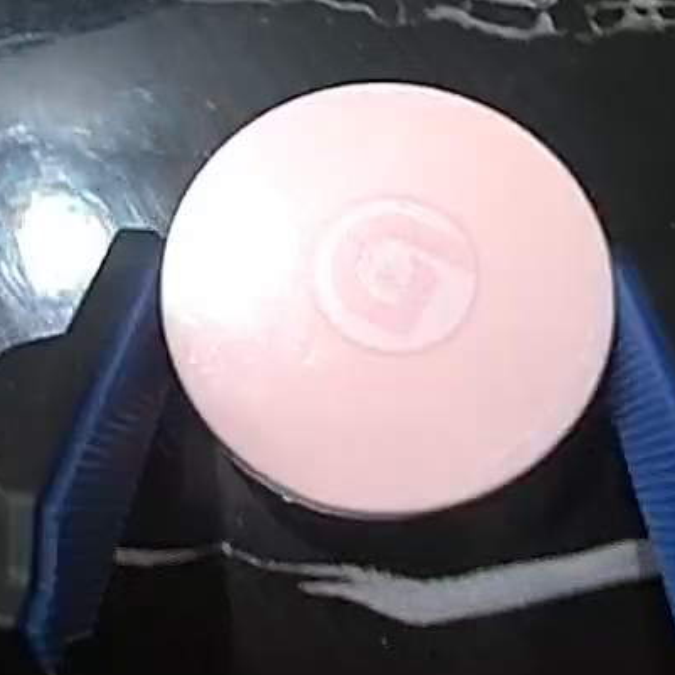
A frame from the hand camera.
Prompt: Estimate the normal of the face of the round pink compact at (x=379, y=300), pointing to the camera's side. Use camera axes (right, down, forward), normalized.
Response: (0.02, -0.24, -0.97)

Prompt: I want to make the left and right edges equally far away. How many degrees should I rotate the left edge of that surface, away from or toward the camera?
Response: Turn it 3 degrees away from the camera

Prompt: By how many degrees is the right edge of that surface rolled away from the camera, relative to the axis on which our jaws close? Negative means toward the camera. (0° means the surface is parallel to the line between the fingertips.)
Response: 3

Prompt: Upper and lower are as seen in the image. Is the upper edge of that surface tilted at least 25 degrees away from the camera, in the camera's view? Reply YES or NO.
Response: NO

